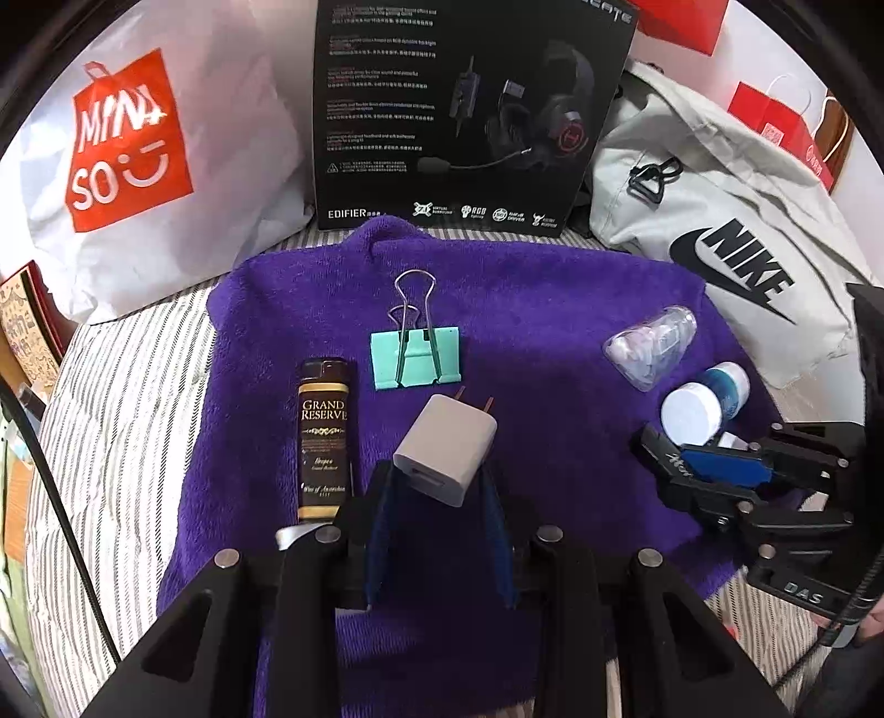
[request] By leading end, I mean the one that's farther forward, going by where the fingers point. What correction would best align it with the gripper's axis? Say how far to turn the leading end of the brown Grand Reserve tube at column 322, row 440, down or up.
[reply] turn it 43° down
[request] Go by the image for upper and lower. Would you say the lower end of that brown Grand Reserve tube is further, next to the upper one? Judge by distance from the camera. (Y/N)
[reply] N
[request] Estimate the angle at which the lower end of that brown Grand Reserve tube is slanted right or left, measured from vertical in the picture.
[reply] 1° right
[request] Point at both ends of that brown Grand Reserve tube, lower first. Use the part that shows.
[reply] column 327, row 523 and column 322, row 356
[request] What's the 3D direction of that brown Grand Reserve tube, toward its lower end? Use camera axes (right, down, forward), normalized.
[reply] [0.17, 0.81, -0.57]
